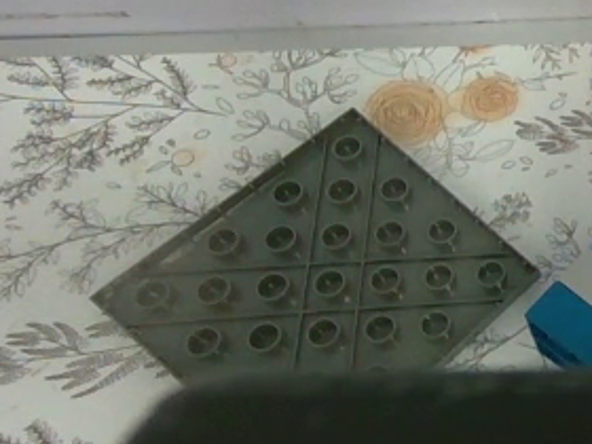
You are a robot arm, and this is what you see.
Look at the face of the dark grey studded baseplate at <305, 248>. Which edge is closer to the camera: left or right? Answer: Right
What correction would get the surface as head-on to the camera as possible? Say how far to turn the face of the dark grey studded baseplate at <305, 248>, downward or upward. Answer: Turn it down by 20°
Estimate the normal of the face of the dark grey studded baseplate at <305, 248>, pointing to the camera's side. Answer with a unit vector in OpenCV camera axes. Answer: x=-0.27, y=-0.35, z=-0.90
